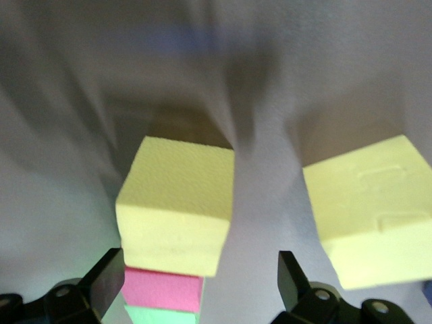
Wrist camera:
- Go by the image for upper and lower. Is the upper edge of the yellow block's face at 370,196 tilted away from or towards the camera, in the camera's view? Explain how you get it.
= Normal (right, down, forward): x=-0.48, y=-0.68, z=-0.56
Result: away
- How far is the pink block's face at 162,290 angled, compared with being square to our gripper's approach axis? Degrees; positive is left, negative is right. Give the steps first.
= Normal (right, down, forward): x=-0.08, y=0.61, z=-0.79
Fingers: x=0.01, y=-0.08, z=1.00
Result: 6
